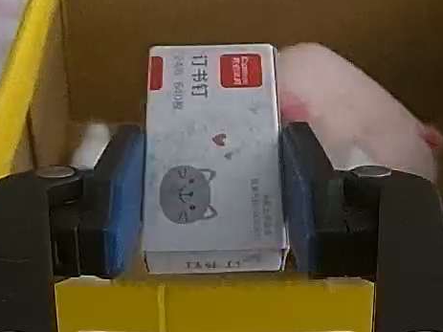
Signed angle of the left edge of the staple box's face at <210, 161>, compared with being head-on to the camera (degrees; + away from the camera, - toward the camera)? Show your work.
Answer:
Normal (right, down, forward): x=0.01, y=-0.46, z=-0.89
Result: 0
